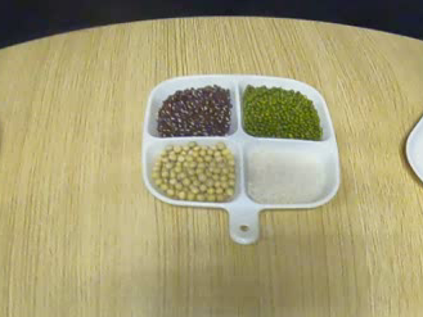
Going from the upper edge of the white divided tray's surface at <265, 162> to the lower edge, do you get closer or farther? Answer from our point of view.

closer

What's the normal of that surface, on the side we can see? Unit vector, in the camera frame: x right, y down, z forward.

[-0.04, -0.54, -0.84]

